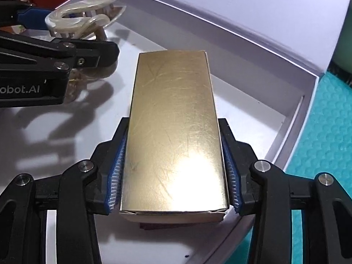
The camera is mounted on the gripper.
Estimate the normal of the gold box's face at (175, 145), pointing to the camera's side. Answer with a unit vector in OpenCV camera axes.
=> x=-0.05, y=-0.49, z=-0.87
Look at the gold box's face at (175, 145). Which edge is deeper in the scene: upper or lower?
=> upper
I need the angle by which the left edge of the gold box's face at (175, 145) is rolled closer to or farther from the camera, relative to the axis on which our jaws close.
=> 3° farther
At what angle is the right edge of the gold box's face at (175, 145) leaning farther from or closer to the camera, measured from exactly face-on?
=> 3° closer
